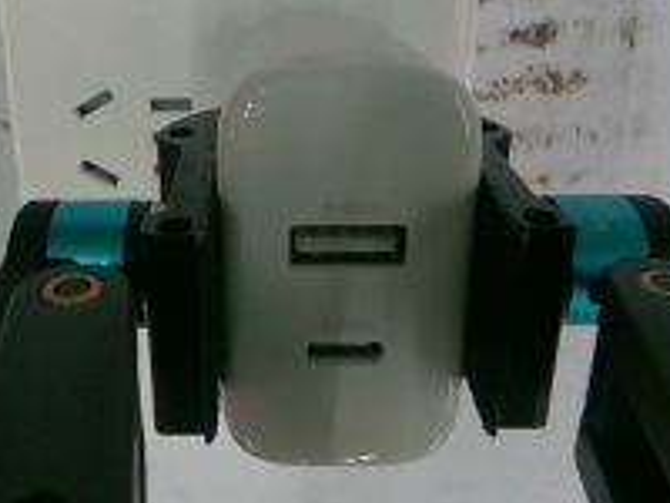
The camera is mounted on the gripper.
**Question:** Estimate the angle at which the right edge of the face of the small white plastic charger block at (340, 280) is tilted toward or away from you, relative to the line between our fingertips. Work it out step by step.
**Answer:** Normal (right, down, forward): [0.11, 0.40, -0.91]
Line between the fingertips: [0.99, -0.01, 0.12]
Result: 0°.

